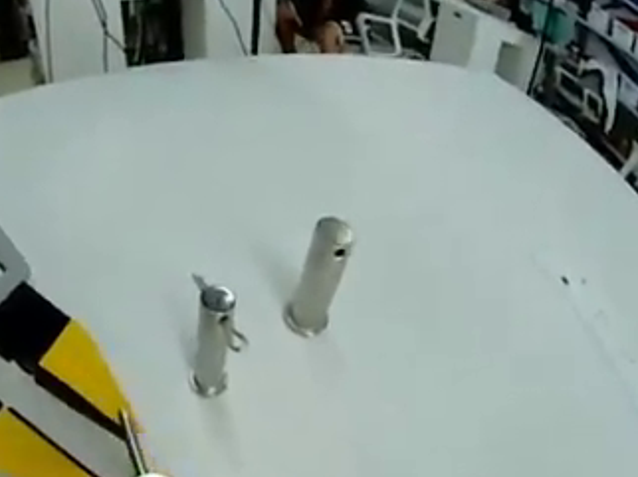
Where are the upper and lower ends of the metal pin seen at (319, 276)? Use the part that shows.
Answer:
(340, 219) and (297, 333)
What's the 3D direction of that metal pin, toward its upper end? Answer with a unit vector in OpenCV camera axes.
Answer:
[0.26, -0.75, -0.61]
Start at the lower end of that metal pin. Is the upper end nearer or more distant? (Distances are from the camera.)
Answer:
nearer
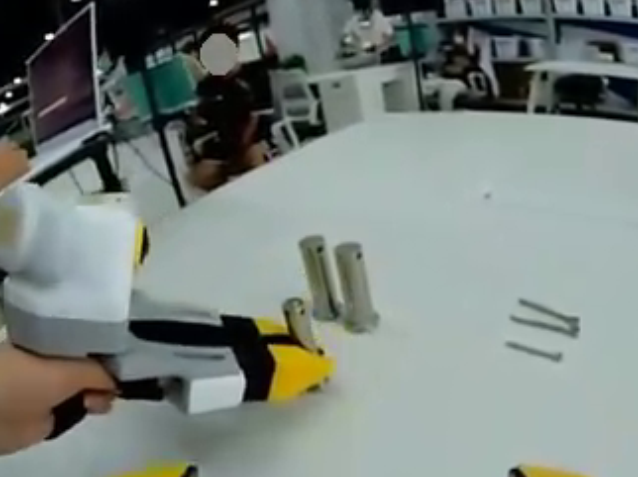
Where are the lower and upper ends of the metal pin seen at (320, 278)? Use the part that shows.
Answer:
(329, 321) and (310, 235)
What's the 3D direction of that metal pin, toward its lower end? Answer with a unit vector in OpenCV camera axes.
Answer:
[0.19, 0.90, 0.39]
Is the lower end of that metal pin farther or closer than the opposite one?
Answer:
farther
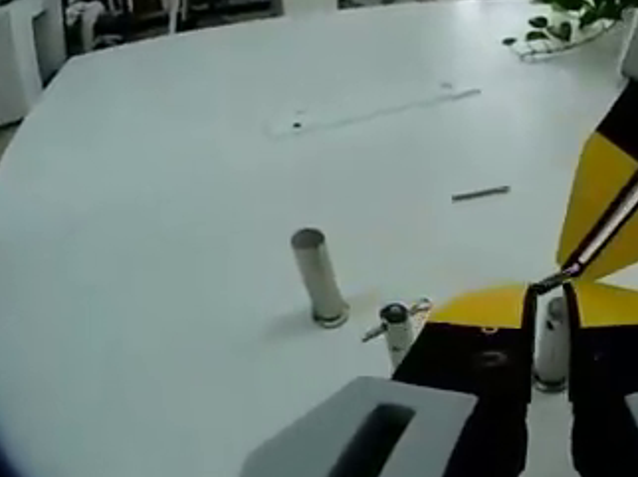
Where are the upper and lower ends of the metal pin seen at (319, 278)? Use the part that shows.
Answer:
(304, 229) and (336, 327)
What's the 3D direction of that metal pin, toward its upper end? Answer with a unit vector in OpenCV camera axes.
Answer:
[-0.19, -0.76, -0.63]
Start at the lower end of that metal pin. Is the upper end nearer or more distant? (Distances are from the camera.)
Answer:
nearer
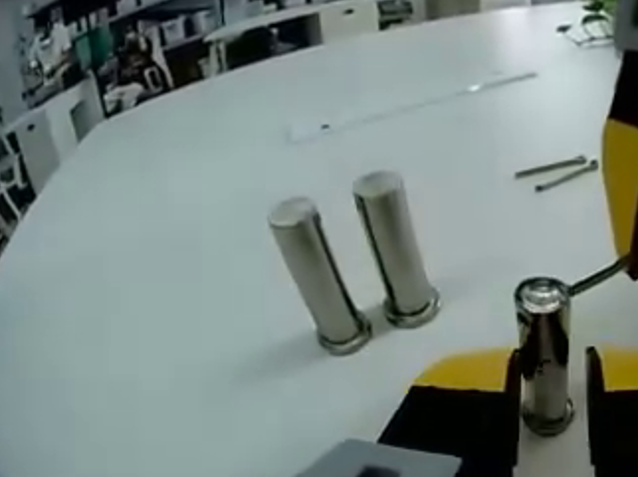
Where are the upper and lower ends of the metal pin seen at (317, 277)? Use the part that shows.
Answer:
(287, 199) and (352, 351)
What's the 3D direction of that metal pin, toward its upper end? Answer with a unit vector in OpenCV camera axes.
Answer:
[-0.30, -0.80, -0.52]
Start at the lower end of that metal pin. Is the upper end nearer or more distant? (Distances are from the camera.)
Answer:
nearer
